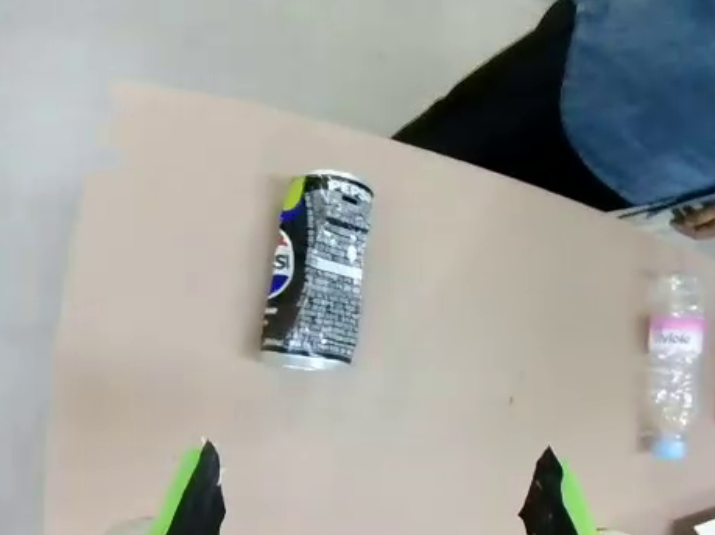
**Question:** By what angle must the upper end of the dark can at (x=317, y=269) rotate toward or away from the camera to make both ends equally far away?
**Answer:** turn it 9° toward the camera

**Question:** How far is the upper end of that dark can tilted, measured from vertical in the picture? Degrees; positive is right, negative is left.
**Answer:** 7

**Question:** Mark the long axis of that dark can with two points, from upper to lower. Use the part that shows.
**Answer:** (x=329, y=169) and (x=305, y=368)

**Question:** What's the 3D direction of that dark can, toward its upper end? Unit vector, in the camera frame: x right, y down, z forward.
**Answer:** x=0.11, y=-0.98, z=0.17

